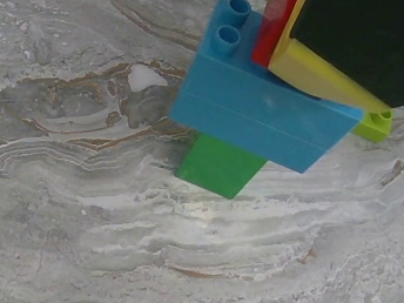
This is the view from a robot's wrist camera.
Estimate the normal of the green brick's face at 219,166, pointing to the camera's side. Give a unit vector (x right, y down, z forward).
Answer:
[-0.24, 0.73, -0.64]
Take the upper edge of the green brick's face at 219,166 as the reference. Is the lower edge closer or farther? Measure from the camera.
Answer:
farther
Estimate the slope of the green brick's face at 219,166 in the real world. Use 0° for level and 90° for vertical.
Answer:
88°
